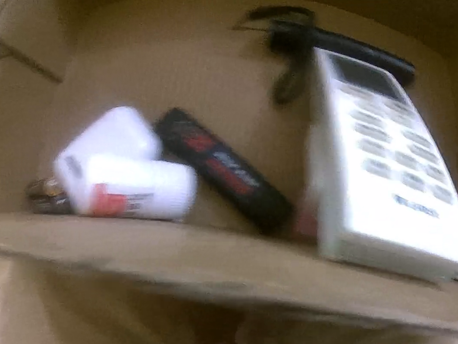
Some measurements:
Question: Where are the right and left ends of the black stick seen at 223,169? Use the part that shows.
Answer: 285,225 and 158,118

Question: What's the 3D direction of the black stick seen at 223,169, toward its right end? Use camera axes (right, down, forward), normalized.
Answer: (0.73, 0.64, -0.24)

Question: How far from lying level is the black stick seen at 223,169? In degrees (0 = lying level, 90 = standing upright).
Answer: 9°

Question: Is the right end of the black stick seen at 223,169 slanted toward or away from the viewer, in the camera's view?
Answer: toward the viewer

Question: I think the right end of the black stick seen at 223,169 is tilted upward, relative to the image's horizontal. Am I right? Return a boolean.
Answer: false

